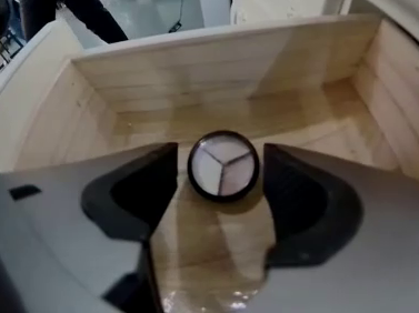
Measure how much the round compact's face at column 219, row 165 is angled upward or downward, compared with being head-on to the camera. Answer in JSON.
{"direction": "down", "degrees": 6}

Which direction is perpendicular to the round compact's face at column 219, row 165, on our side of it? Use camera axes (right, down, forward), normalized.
[-0.02, 0.05, -1.00]

